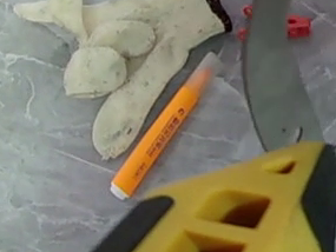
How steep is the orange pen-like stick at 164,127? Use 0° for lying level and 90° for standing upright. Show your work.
Ends: upper 218,57; lower 115,196
Axis, lower to upper (right, down, forward): x=0.61, y=-0.77, z=0.19
Up: x=-0.32, y=-0.44, z=-0.84
Result: 1 degree.
